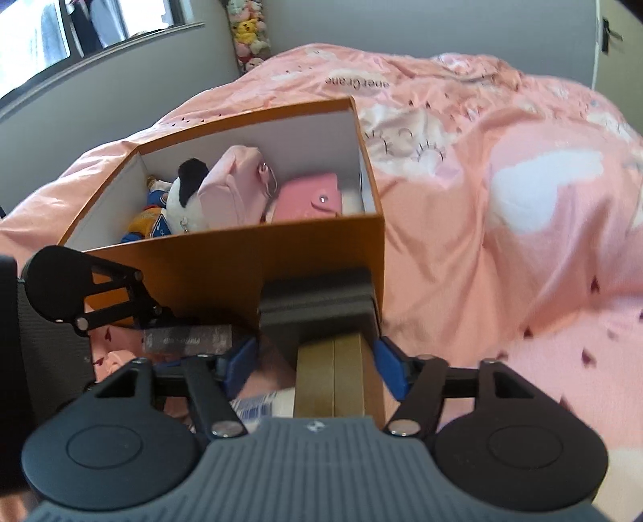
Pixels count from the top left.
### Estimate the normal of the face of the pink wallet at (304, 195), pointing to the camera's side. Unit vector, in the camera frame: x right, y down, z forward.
[-0.20, -0.61, -0.77]

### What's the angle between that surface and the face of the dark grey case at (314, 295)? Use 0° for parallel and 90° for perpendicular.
3°

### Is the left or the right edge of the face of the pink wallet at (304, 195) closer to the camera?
the right edge

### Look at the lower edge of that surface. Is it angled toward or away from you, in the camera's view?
toward me

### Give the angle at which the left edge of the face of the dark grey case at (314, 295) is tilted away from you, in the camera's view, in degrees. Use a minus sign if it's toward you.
13

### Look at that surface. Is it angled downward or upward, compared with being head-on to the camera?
upward

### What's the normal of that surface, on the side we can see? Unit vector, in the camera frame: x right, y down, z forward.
[-0.18, -0.58, -0.80]

